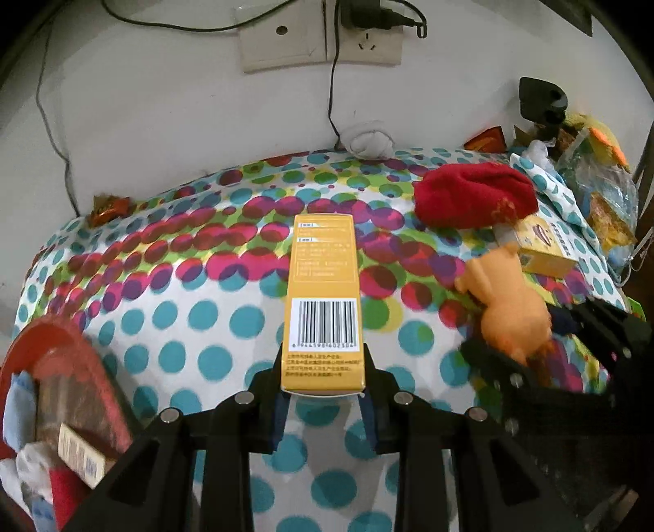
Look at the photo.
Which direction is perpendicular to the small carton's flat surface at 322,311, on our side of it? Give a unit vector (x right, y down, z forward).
[0.01, -0.59, -0.81]
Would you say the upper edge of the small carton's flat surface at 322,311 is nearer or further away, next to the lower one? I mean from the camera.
Further away.
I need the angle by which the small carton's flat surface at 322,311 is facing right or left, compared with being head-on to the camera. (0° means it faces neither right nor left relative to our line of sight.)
0°.
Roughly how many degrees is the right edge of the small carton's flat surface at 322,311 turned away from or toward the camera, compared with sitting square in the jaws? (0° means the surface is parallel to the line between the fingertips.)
Toward the camera by 1°.
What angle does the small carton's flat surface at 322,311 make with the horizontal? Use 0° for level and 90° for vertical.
2°.
